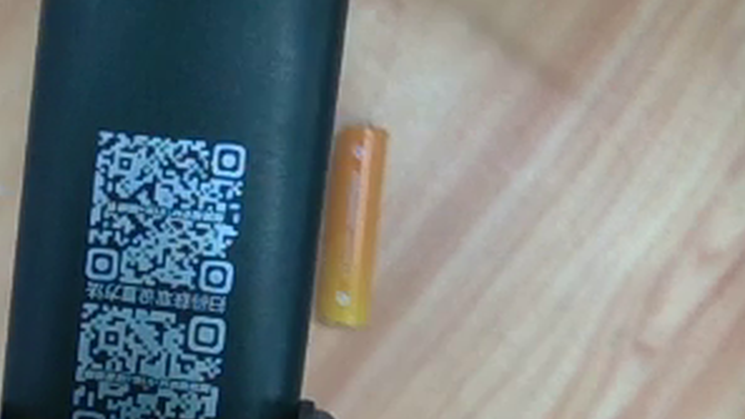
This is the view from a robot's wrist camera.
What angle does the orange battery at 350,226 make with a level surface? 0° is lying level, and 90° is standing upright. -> 0°.
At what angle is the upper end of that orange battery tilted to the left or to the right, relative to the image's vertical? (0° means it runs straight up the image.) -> 5° right.
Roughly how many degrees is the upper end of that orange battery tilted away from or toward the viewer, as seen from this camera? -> 2° away.
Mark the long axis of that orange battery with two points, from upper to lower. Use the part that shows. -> 359,125 and 340,325
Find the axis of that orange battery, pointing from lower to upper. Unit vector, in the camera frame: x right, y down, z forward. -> [0.09, -0.99, 0.05]
